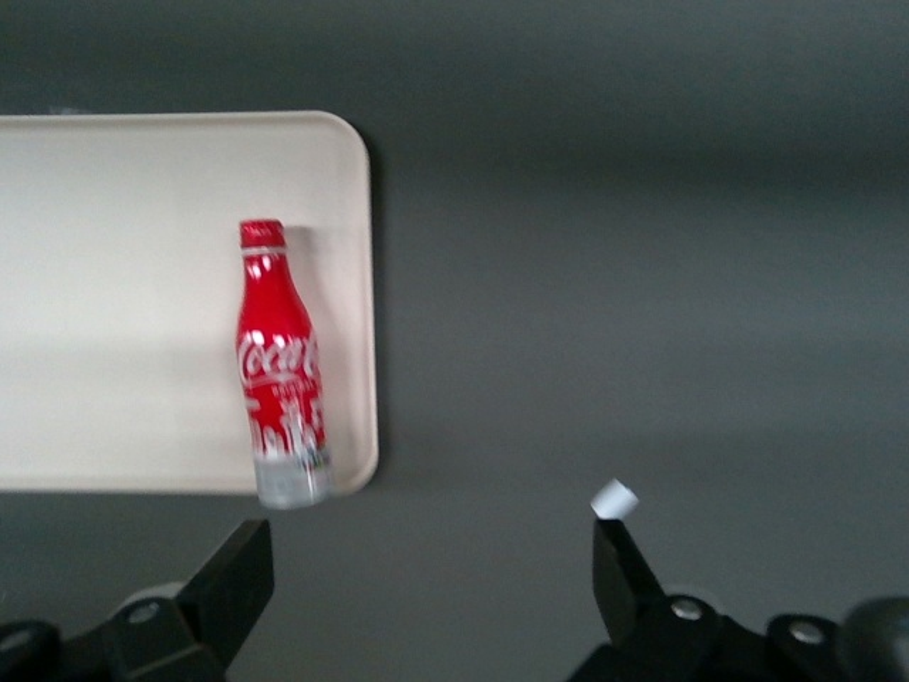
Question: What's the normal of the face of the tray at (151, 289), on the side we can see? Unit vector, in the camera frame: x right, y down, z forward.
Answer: (-0.04, 0.16, -0.99)

